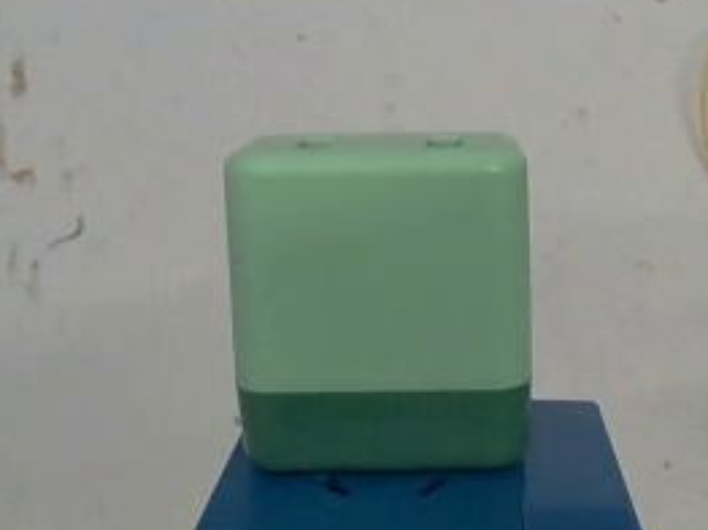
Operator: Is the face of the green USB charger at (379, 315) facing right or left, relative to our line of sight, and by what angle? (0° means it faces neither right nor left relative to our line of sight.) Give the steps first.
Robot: Normal (right, down, forward): [-0.07, 0.19, -0.98]
Result: 3 degrees left
